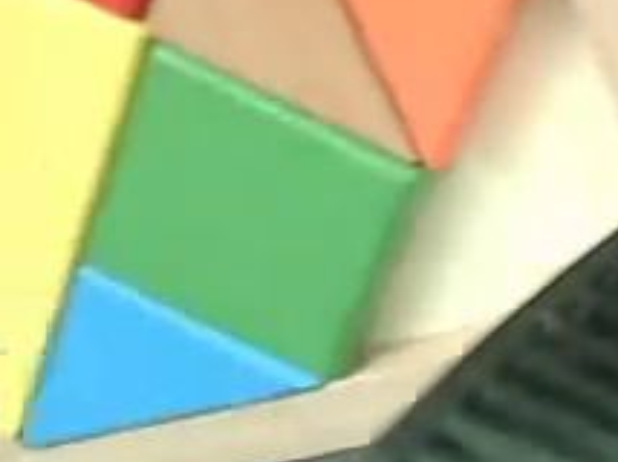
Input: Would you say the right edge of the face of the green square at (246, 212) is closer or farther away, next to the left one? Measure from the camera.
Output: Closer
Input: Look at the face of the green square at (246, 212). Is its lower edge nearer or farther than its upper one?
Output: Farther
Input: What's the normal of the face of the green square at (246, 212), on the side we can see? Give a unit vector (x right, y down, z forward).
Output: (-0.50, 0.47, -0.73)
